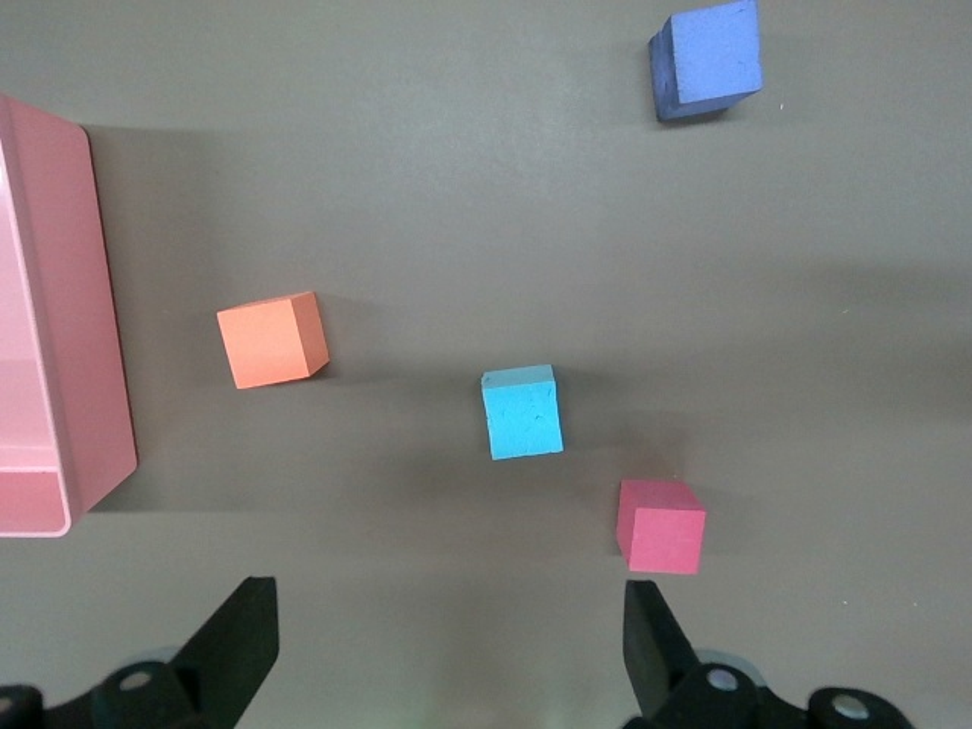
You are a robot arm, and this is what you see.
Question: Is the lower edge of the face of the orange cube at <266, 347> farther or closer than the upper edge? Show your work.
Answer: Normal (right, down, forward): x=0.01, y=0.20, z=-0.98
Result: farther

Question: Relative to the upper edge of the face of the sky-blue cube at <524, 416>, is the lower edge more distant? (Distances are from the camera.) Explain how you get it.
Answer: Normal (right, down, forward): x=0.01, y=0.20, z=-0.98
Result: yes

